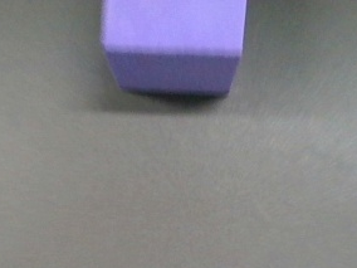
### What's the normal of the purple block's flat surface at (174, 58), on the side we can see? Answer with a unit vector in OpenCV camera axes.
[-0.05, 0.95, -0.30]

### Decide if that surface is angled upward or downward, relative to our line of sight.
downward

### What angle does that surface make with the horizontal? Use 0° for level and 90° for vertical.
85°

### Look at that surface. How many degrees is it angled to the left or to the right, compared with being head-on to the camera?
to the left by 6°

